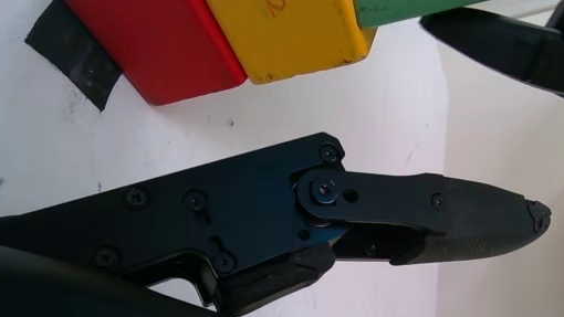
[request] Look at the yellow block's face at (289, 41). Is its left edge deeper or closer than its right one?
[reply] Deeper.
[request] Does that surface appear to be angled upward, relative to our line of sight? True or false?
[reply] False.
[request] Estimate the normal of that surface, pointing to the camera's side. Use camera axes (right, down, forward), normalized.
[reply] [-0.24, 0.74, -0.63]
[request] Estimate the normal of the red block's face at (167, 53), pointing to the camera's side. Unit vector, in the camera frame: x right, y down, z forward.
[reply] [-0.27, 0.74, -0.62]
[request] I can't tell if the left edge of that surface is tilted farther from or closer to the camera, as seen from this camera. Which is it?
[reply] Farther.
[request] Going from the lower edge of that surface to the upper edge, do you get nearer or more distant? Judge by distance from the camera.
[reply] Nearer.
